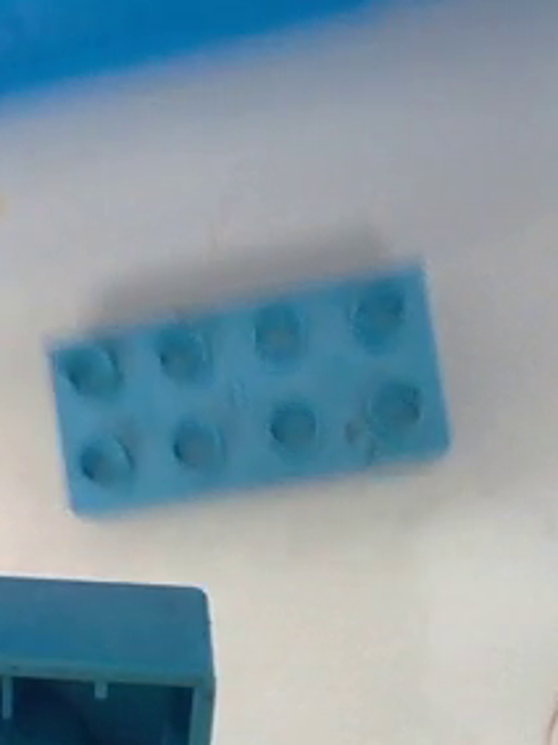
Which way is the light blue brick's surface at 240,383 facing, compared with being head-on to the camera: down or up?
up
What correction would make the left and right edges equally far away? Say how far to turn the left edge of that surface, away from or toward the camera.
turn it 5 degrees toward the camera
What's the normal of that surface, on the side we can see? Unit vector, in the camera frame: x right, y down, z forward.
x=-0.05, y=-0.18, z=-0.98
